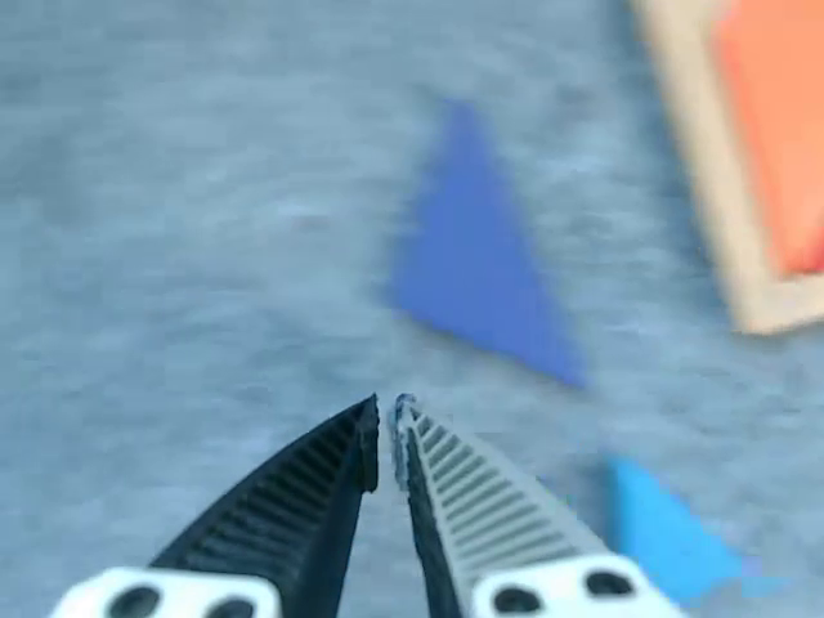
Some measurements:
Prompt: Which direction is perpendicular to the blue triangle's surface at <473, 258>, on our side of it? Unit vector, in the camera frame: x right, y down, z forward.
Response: (-0.15, 0.26, -0.96)

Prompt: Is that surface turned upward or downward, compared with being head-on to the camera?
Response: down

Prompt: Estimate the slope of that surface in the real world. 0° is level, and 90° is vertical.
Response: 1°

